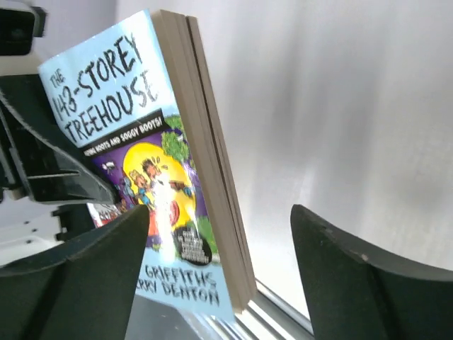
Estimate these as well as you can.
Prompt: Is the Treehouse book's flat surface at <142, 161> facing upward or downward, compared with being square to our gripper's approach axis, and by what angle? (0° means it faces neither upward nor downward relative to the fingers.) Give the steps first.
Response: Normal (right, down, forward): x=-0.50, y=0.37, z=-0.78
Fingers: x=0.00, y=-0.76, z=0.65
Result: 24 degrees upward

